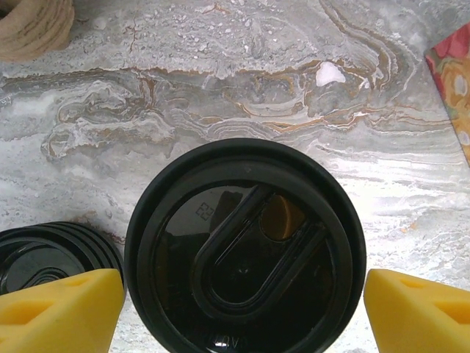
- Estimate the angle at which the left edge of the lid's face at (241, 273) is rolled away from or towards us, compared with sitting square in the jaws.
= 0°
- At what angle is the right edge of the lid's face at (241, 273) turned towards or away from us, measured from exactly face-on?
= 0°
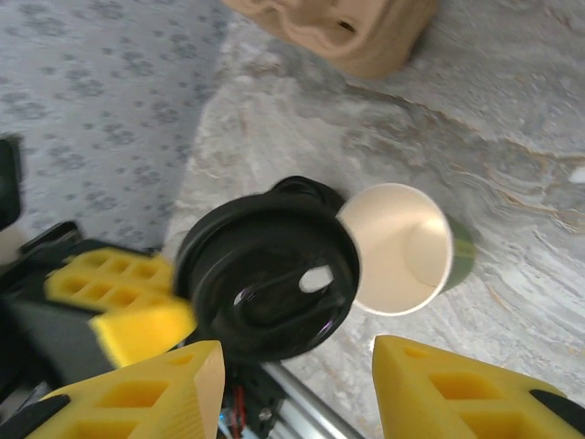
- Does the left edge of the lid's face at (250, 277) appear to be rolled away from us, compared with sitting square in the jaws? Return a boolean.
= false
